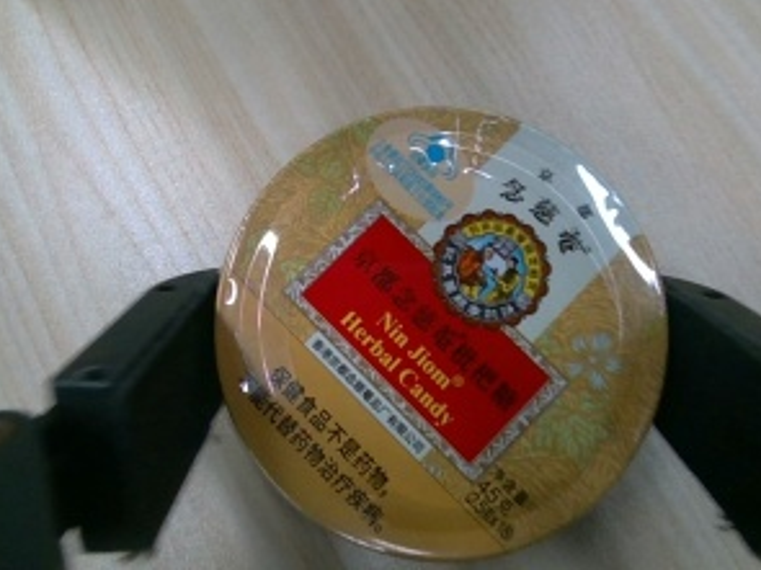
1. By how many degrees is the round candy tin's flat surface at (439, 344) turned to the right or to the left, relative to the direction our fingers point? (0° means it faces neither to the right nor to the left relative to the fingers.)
0°
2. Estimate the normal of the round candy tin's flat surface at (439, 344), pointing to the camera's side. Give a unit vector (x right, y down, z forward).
[0.01, -0.06, -1.00]
